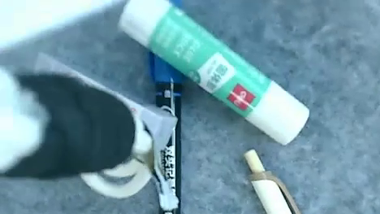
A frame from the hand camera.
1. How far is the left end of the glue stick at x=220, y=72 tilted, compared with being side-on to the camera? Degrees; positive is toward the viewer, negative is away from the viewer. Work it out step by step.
Ends: left x=126, y=4; right x=301, y=129
Axis, right to left (right, down, forward): x=-0.84, y=-0.54, z=0.00
Result: 1
